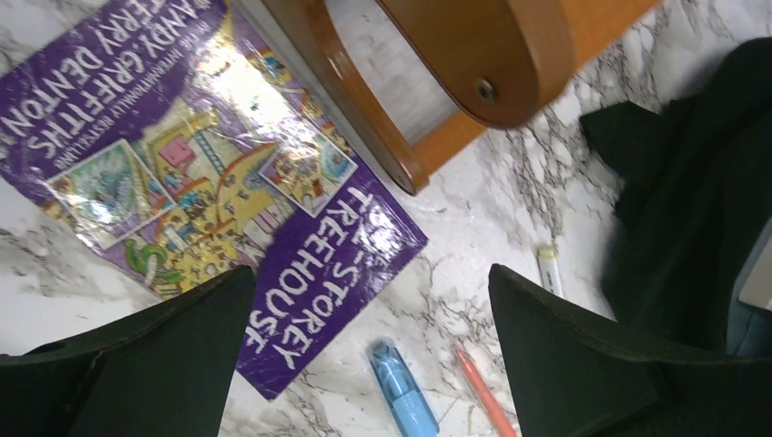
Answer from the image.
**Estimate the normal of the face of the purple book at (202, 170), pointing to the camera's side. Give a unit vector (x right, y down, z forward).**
x=0.31, y=0.14, z=-0.94

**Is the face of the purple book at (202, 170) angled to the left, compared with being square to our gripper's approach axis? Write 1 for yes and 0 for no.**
0

